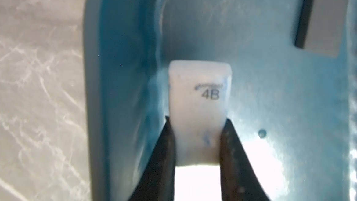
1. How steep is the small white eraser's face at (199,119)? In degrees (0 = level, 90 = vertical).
10 degrees
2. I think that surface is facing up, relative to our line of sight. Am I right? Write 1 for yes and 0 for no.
0
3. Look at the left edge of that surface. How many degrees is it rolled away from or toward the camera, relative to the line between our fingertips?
1 degree away
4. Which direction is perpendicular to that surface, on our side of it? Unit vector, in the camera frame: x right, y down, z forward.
x=-0.10, y=0.53, z=-0.84
